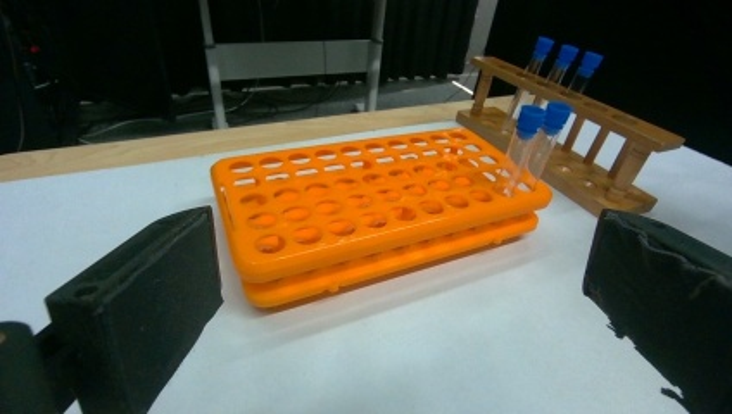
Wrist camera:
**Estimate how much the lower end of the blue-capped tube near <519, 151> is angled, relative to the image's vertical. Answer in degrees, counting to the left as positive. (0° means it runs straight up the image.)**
19

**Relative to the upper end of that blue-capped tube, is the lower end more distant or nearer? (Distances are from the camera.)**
more distant

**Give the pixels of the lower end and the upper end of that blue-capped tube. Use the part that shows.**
<504, 195> and <535, 105>

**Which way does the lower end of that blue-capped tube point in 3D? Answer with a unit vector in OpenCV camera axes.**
x=0.02, y=0.69, z=0.73

